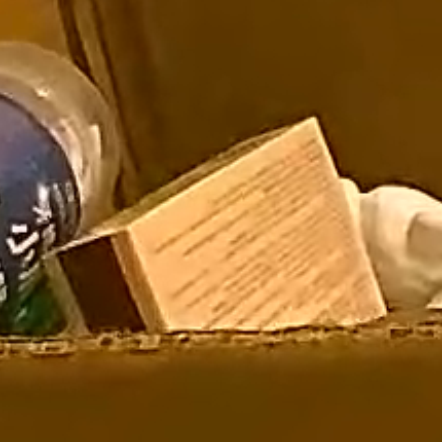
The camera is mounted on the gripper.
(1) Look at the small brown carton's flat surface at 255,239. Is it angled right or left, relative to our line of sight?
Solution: Right.
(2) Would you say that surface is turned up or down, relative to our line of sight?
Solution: Up.
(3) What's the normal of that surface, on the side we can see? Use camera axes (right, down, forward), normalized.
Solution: (0.78, -0.24, -0.57)
